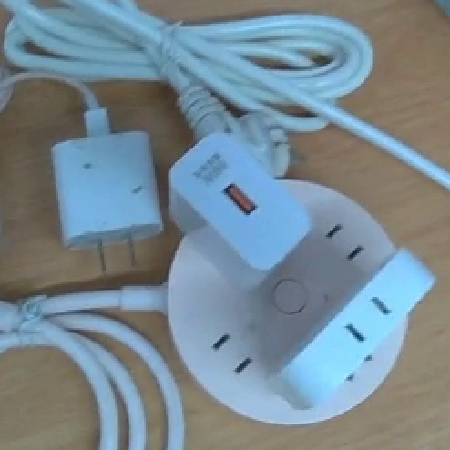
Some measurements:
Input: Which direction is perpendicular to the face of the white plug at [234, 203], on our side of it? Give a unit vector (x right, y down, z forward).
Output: (0.07, -0.25, -0.96)
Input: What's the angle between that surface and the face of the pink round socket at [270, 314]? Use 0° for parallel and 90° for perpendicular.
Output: 1 degree
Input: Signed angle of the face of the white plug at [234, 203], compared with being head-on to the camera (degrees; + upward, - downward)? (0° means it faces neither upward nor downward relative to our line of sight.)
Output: 16
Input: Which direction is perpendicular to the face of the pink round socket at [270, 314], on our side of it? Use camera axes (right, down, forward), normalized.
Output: (0.08, -0.25, -0.97)
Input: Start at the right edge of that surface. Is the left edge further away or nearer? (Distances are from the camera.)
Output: nearer
